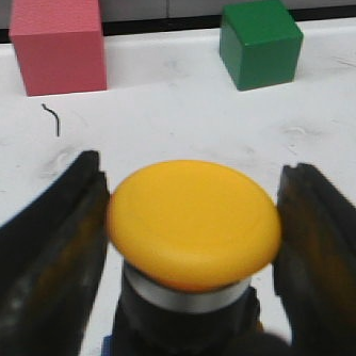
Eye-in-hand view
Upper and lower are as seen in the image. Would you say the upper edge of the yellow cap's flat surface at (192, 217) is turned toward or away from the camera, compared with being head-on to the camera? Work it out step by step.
Normal (right, down, forward): [0.08, -0.81, -0.58]
Result: away
